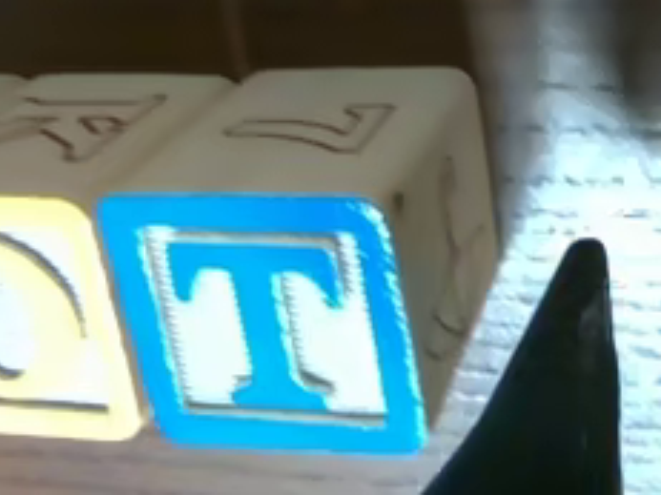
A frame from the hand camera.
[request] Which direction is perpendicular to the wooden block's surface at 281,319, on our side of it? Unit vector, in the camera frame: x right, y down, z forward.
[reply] [-0.38, 0.53, -0.76]
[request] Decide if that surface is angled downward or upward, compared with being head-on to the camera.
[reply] down
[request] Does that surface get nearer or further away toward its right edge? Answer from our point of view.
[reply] nearer
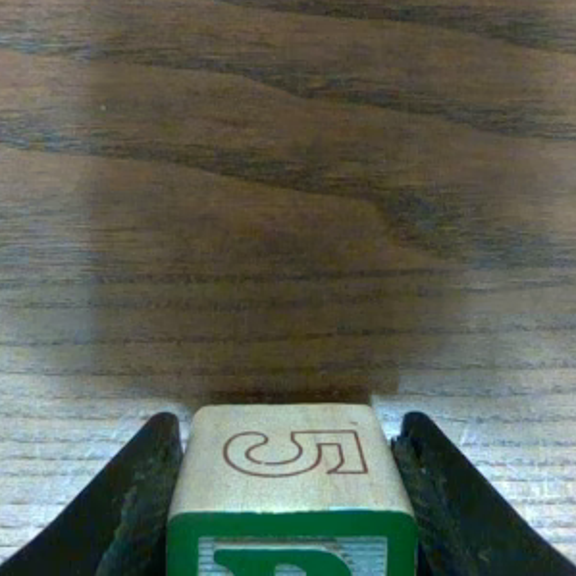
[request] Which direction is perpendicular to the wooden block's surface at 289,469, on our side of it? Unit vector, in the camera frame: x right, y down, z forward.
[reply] [-0.02, -0.96, -0.29]
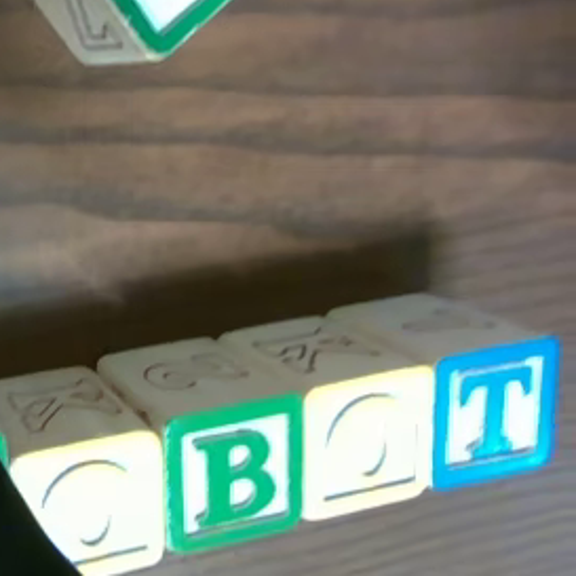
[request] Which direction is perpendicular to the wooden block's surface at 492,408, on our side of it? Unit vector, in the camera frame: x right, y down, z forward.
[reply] [0.61, 0.27, -0.74]
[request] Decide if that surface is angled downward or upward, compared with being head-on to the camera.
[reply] down
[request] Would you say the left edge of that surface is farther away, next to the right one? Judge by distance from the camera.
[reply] nope
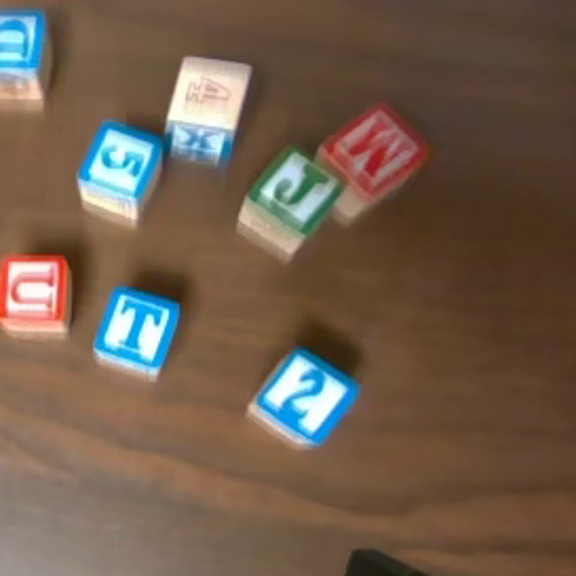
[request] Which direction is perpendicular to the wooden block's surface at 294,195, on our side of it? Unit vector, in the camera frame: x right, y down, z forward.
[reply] [0.15, -0.21, -0.96]
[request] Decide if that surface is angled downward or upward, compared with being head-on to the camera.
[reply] up
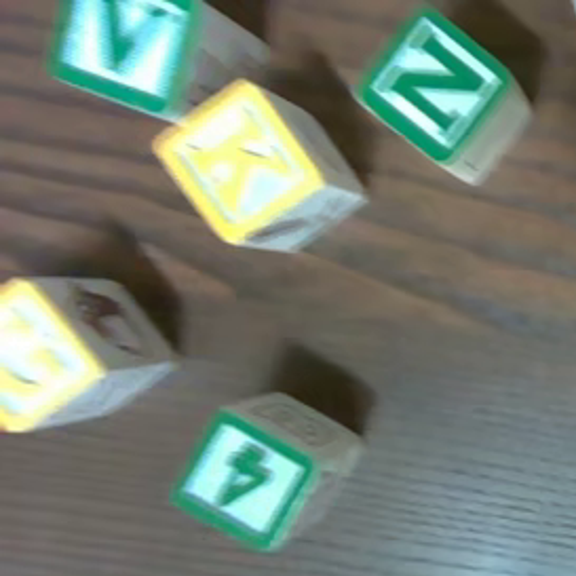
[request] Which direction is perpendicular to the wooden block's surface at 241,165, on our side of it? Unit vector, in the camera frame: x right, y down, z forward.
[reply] [-0.44, 0.01, -0.90]
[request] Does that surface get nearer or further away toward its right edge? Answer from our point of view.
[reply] nearer
